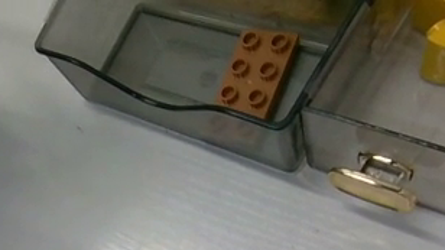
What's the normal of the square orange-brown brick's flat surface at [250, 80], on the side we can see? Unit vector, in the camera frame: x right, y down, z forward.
x=-0.23, y=-0.45, z=-0.86

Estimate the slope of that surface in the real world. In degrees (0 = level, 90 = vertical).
1 degree

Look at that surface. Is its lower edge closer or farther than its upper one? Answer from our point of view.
closer

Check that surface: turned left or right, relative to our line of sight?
left

